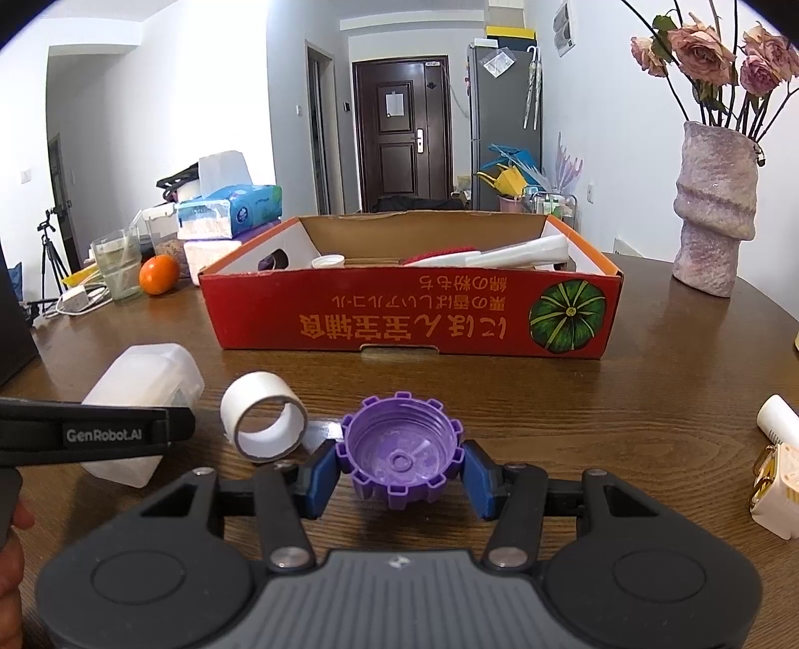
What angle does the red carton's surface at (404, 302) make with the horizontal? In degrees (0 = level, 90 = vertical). 86°
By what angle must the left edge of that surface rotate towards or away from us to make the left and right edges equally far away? Turn it towards us by 7°
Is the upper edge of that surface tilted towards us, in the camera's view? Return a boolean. True
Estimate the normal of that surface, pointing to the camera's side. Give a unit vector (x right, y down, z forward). [-0.12, 0.52, -0.85]
